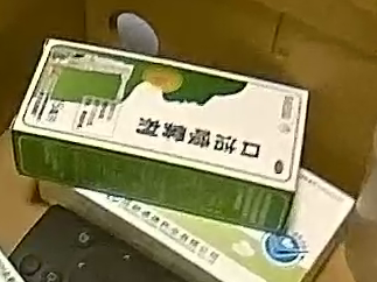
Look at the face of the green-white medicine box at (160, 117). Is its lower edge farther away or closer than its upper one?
closer
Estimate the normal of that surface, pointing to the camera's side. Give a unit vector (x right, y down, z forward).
[0.10, -0.65, -0.76]
